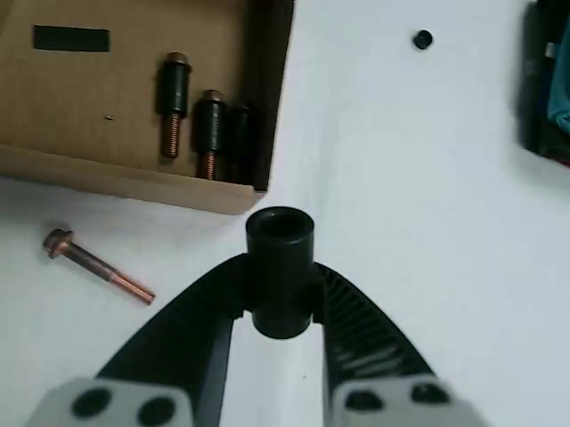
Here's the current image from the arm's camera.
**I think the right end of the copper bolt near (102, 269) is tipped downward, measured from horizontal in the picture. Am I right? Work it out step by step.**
Ends: right (153, 299); left (47, 236)
Result: yep

